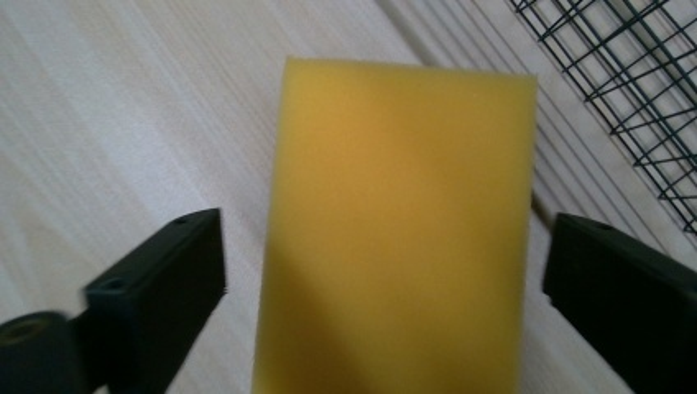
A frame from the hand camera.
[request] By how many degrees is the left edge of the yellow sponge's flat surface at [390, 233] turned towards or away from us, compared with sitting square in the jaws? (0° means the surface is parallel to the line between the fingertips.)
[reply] 2 degrees away.
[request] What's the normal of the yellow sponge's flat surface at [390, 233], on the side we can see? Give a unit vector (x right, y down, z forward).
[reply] x=-0.02, y=-0.03, z=-1.00
